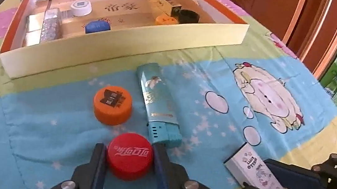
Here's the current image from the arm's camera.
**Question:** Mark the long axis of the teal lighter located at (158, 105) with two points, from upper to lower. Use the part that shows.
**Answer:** (148, 63) and (168, 148)

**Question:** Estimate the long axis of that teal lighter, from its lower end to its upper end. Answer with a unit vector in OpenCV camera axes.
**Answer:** [-0.21, -0.73, 0.65]

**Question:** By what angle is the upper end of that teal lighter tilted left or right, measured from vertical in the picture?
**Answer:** left by 13 degrees

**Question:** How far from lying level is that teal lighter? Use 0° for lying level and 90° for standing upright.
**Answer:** 2 degrees

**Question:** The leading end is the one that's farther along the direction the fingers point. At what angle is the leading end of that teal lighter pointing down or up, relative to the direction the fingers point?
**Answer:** up by 33 degrees

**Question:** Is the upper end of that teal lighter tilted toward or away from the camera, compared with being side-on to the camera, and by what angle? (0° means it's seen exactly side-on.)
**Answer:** away from the camera by 40 degrees

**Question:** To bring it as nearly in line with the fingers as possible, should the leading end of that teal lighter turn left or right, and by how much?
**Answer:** turn it right by 5 degrees

